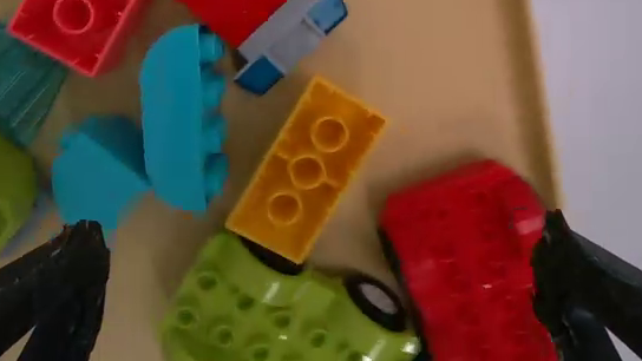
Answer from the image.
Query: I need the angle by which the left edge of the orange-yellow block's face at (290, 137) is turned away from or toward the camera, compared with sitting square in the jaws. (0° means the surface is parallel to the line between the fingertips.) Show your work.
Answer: Normal (right, down, forward): x=0.06, y=0.38, z=-0.92
Line between the fingertips: x=1.00, y=-0.01, z=0.01
Result: 3° toward
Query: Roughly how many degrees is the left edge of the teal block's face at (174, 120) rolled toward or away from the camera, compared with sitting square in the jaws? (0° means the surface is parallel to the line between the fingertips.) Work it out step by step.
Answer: Normal (right, down, forward): x=0.06, y=0.37, z=-0.93
Line between the fingertips: x=1.00, y=-0.01, z=0.01
Result: 3° toward
